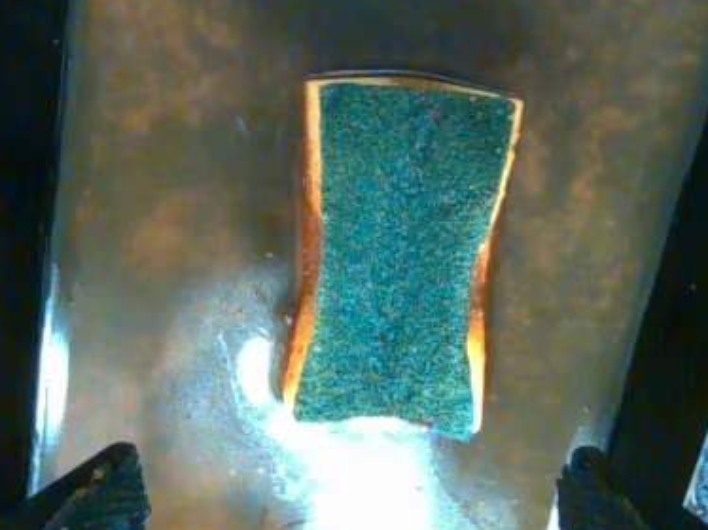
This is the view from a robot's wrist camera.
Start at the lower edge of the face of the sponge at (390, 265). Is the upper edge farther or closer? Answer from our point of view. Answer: Closer.
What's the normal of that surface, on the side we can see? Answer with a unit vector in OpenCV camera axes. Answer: [-0.03, 0.23, -0.97]
